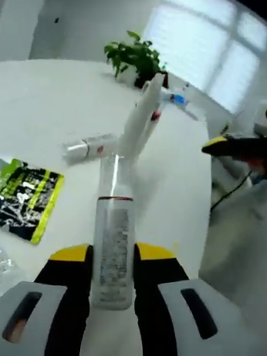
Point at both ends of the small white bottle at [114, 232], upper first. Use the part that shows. [116, 154] and [109, 309]
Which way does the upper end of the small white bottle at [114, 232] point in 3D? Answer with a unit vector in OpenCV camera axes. x=-0.03, y=-0.88, z=0.48
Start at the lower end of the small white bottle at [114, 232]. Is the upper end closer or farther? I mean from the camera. Farther.
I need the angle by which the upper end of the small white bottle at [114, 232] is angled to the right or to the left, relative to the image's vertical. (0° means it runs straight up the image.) To the right by 3 degrees.
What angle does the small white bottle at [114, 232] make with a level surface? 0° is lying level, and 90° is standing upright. 15 degrees.
